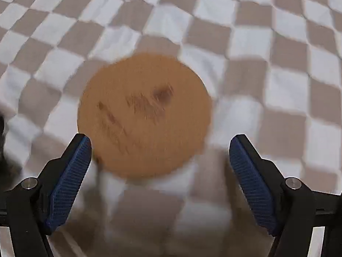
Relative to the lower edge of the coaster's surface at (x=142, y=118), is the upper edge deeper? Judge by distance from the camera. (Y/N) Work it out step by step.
Normal (right, down, forward): (-0.03, -0.30, -0.95)
Result: Y
